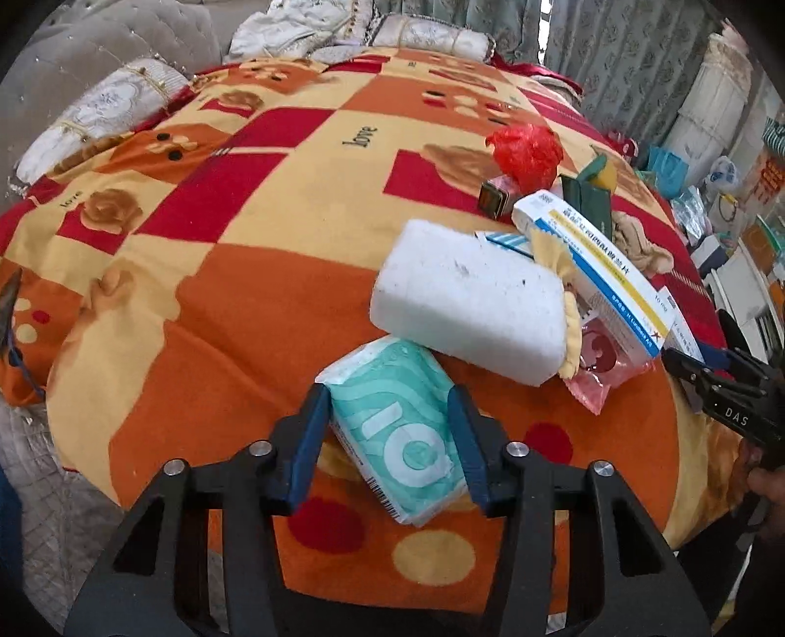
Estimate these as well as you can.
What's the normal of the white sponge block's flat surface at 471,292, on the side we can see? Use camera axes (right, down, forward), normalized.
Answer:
(0.14, -0.53, -0.83)
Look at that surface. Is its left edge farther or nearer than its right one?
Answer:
Nearer
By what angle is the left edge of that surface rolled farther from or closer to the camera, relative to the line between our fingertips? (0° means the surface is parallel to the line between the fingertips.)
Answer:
7 deg closer
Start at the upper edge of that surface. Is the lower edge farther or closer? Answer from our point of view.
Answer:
Closer
